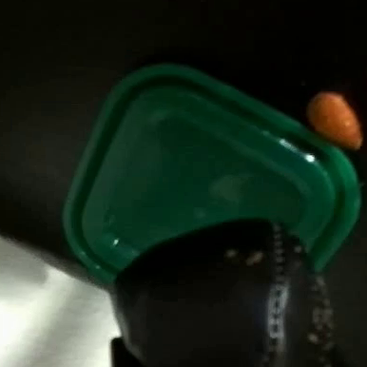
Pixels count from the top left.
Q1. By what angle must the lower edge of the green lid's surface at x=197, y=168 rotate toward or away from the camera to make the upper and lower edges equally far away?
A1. Turn it 25° toward the camera

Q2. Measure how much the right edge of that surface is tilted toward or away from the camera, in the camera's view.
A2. 16° toward the camera

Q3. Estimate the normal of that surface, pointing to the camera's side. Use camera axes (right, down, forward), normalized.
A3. [-0.27, 0.43, -0.86]

